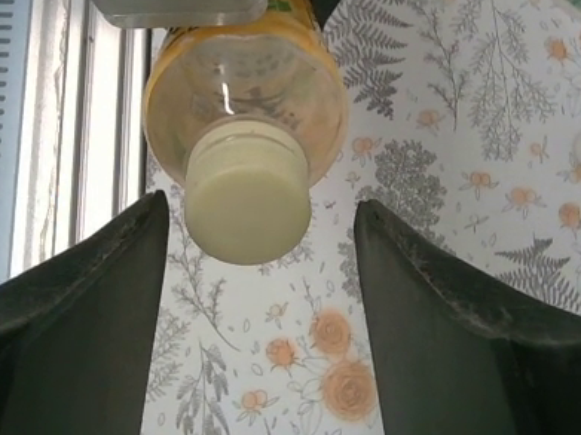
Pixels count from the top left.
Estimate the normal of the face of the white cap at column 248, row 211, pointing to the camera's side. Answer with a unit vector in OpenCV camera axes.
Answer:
[0.14, 0.54, -0.83]
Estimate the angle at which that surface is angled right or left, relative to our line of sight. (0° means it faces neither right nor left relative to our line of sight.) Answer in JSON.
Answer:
{"direction": "right", "degrees": 5}
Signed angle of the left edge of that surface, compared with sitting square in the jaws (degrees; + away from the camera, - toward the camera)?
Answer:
-6
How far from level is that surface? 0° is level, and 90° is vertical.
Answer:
37°
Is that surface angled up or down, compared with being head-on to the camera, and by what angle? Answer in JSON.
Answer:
{"direction": "down", "degrees": 32}
